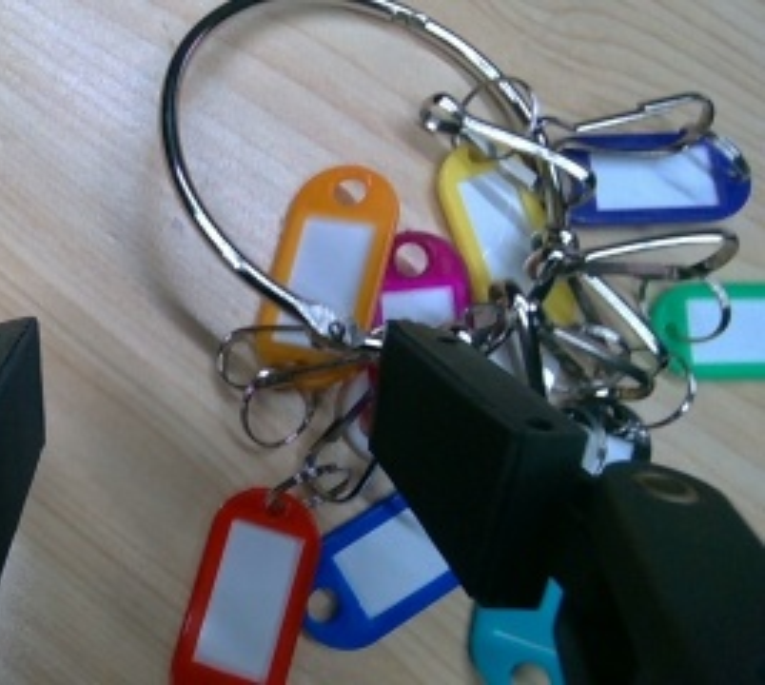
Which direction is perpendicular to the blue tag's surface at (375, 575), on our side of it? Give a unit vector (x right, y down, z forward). x=0.39, y=-0.13, z=-0.91
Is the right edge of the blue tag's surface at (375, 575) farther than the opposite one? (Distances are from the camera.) yes
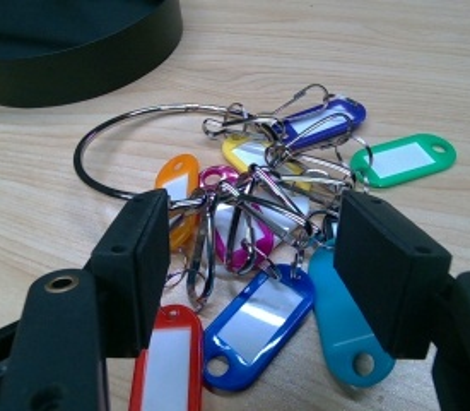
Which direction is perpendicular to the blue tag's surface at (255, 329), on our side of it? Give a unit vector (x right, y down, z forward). x=-0.10, y=-0.63, z=-0.77
